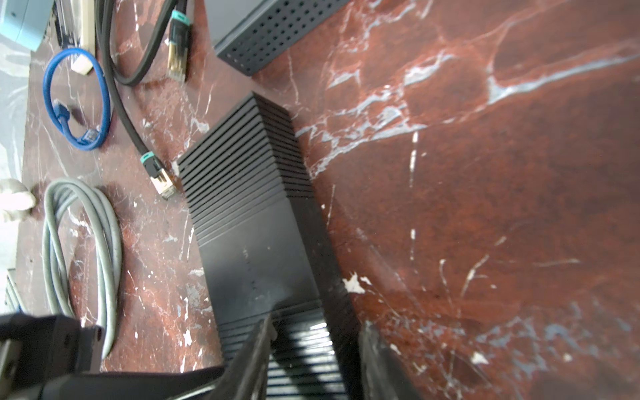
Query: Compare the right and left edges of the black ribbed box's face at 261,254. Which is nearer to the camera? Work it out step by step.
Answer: Normal (right, down, forward): x=-0.43, y=-0.02, z=-0.90
Result: Right
